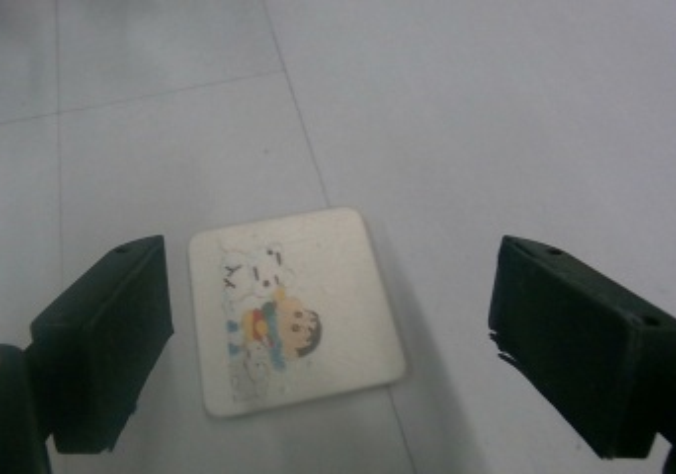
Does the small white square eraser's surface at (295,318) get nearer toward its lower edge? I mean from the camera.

Yes.

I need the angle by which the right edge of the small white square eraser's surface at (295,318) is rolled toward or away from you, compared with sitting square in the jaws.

Toward me by 1 deg.

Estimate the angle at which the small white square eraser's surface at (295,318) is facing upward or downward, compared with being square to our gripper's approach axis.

Upward by 42 deg.

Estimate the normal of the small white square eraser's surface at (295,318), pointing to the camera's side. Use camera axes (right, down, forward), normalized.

(0.08, -0.41, -0.91)

